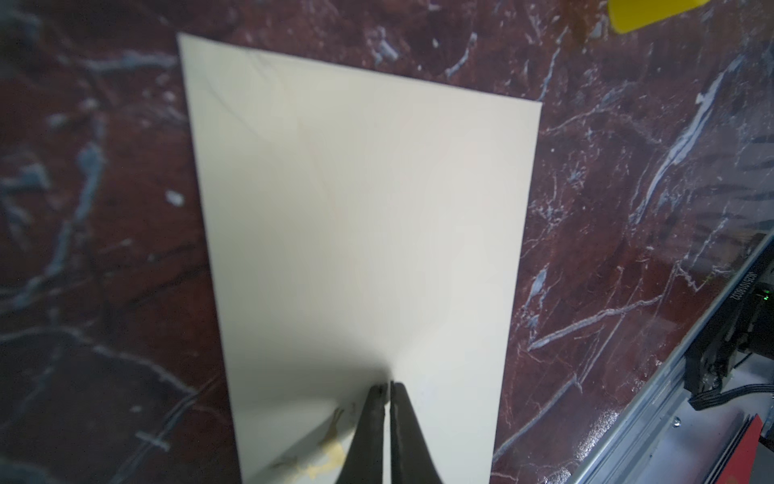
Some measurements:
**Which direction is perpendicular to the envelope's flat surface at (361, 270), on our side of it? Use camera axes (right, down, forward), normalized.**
[0.44, 0.23, -0.87]

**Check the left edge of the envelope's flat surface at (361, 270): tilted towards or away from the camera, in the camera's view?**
towards

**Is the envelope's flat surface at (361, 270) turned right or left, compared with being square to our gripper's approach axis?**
right

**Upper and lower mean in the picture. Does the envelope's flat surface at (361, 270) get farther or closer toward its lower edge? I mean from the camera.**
farther

